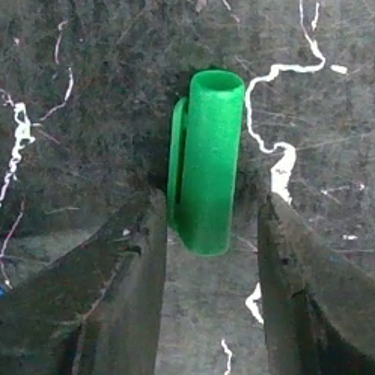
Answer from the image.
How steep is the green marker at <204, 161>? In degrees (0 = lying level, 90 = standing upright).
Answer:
4 degrees
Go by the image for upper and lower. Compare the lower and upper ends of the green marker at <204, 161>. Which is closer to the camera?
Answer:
The upper end
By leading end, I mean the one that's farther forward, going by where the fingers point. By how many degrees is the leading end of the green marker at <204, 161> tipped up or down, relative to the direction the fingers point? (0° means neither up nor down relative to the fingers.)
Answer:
66 degrees up
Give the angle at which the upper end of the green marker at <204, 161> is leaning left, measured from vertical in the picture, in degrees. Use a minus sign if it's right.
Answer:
-6
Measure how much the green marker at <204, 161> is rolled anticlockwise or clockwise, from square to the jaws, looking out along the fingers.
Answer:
6 degrees clockwise
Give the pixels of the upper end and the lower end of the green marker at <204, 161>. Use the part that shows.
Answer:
<213, 69> and <195, 254>
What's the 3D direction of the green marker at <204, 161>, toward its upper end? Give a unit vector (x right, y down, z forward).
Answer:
[0.07, -0.85, -0.53]
